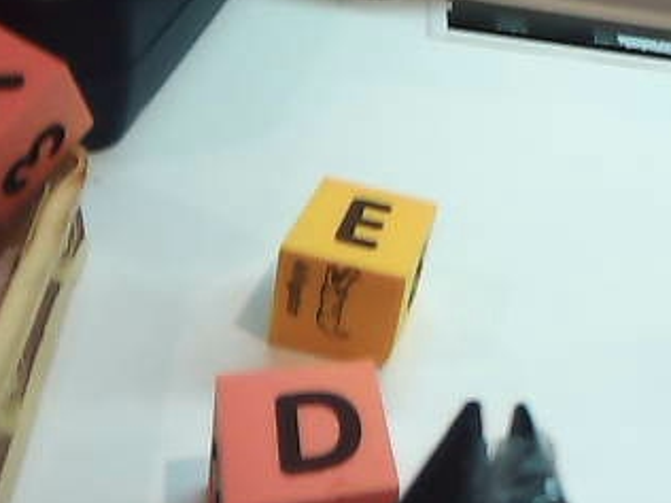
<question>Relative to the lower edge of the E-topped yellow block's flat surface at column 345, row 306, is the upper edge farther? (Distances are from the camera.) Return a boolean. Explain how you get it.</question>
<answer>Normal (right, down, forward): [-0.30, 0.59, -0.75]
Result: False</answer>
